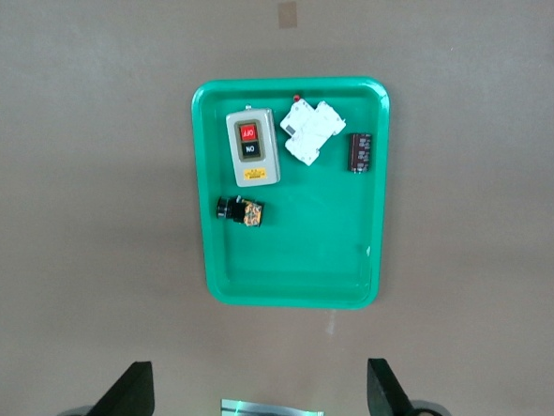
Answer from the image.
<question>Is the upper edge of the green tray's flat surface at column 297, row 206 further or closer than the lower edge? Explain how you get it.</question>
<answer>Normal (right, down, forward): [-0.13, 0.26, -0.96]
Result: Closer</answer>
